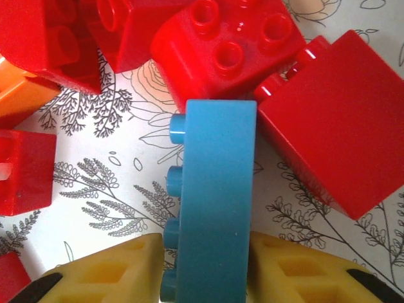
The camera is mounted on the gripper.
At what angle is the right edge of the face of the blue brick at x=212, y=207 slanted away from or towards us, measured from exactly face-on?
Towards by 4 deg.

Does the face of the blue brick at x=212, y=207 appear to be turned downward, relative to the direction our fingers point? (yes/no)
No.

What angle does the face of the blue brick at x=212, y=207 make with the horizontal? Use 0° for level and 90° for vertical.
2 deg.

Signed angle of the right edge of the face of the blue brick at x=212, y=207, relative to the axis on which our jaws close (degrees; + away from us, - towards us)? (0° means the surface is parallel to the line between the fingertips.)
-6

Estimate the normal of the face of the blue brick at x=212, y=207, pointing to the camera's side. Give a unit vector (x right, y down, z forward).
[-0.10, 0.00, -0.99]

